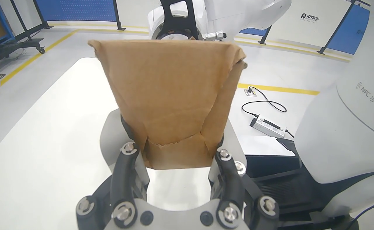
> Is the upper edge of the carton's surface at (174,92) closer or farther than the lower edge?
Closer
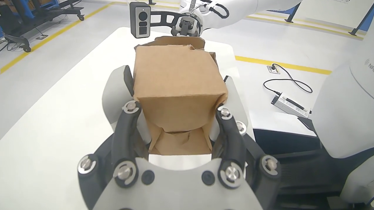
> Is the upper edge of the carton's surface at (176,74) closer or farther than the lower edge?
Farther
